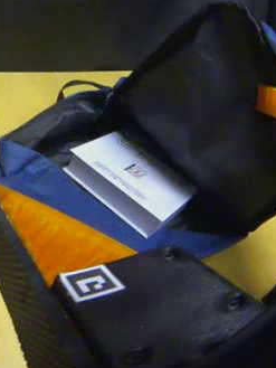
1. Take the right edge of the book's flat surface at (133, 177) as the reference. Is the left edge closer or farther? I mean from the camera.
closer
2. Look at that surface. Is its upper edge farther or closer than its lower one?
farther
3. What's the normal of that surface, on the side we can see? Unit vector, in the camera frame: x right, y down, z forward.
x=0.41, y=-0.68, z=-0.61
